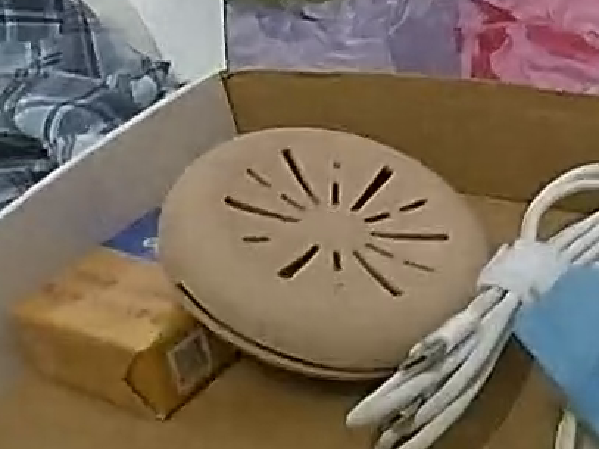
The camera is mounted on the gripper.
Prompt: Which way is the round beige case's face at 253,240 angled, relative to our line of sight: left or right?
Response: Right

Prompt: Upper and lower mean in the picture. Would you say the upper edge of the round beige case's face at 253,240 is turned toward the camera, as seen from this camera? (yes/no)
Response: No

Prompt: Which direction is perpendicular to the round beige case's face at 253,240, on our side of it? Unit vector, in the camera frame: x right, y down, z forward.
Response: x=0.21, y=-0.72, z=-0.66

